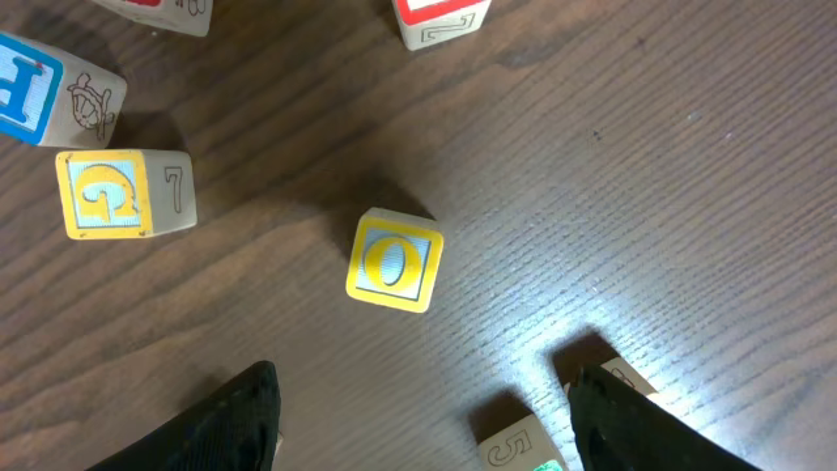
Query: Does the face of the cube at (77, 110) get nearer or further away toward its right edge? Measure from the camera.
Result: further away
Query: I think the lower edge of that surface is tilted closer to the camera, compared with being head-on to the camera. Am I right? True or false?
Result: false
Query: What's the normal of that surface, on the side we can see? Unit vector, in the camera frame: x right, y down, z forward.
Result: [0.91, 0.40, 0.06]
